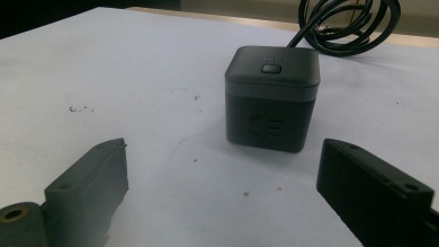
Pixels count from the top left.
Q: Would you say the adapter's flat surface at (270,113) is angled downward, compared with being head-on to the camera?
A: yes
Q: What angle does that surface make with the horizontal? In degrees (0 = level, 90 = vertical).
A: 89 deg
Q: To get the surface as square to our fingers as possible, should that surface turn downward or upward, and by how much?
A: turn it up by 24 deg
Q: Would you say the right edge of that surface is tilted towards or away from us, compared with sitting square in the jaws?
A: towards
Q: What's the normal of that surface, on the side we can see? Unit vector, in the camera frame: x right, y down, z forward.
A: x=-0.25, y=0.60, z=-0.76
